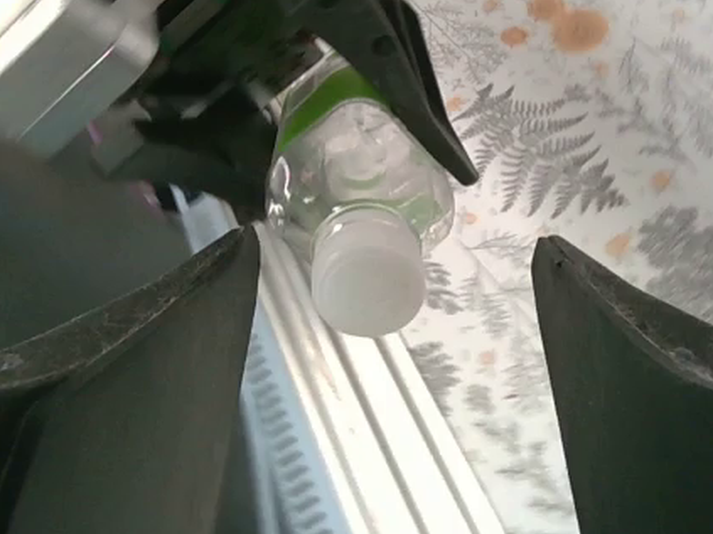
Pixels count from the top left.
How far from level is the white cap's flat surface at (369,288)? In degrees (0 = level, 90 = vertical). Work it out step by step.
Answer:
Normal (right, down, forward): [0.02, 0.47, -0.88]
Up: [-0.39, -0.33, -0.86]
Result: 54 degrees
